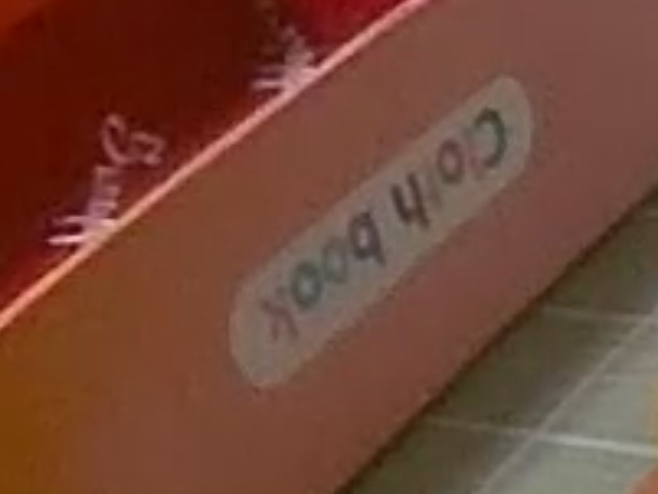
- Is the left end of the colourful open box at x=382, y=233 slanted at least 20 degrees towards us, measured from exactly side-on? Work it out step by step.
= Ends: left x=232, y=368; right x=538, y=101
Axis, right to left (right, down, forward): x=-0.66, y=0.50, z=-0.57
Result: yes
